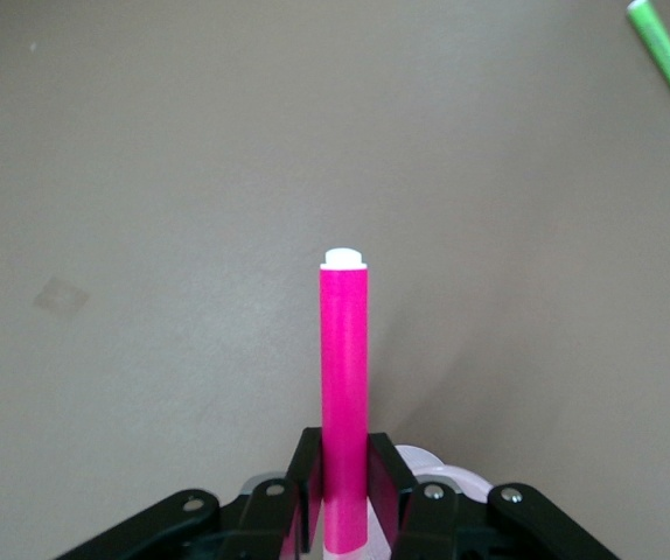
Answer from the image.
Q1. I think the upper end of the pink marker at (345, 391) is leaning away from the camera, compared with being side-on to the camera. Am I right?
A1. No

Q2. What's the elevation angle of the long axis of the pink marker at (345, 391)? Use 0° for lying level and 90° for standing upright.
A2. 16 degrees

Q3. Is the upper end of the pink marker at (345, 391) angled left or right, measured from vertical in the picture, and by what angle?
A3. 0 degrees

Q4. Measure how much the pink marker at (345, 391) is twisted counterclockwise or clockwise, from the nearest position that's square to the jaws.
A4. Clockwise by 1 degree

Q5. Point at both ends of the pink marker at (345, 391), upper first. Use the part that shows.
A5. (344, 249) and (346, 554)

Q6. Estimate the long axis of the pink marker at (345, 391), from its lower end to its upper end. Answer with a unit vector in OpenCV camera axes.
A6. x=-0.01, y=-1.00, z=-0.09

